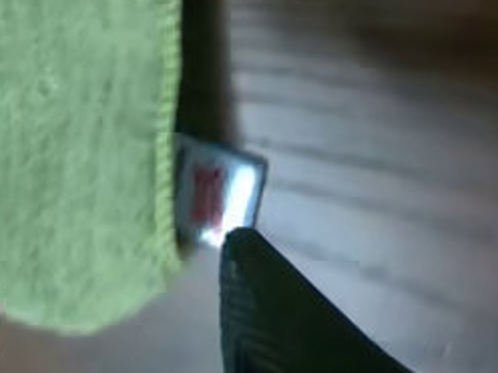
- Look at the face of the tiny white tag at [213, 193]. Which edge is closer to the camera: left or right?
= the right edge
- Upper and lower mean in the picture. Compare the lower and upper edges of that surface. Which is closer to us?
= the upper edge
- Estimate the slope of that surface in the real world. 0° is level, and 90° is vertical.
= 0°
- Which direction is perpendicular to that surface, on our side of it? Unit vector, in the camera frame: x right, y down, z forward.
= (-0.33, 0.43, -0.84)
